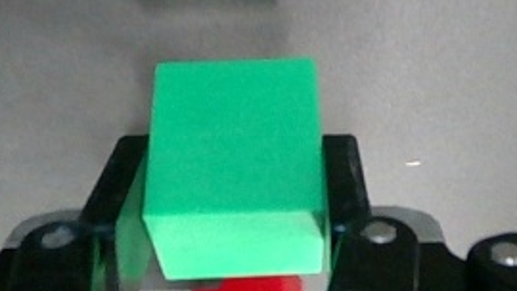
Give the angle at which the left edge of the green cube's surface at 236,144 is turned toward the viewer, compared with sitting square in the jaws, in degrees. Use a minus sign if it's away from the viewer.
1
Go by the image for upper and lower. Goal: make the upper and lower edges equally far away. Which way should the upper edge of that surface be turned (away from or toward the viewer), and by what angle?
turn it 29° toward the viewer
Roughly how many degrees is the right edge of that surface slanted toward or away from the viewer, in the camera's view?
3° toward
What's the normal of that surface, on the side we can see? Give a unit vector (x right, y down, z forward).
(-0.03, -0.48, -0.88)
